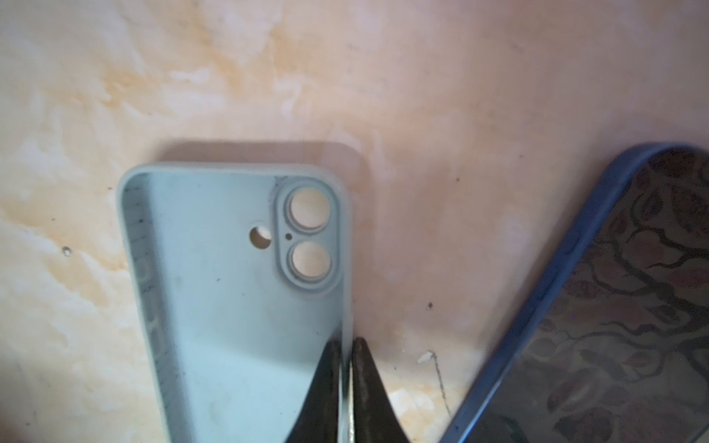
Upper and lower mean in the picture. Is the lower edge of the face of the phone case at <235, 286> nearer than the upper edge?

no

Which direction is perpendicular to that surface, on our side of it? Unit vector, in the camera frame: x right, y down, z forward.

[-0.03, 0.27, -0.96]

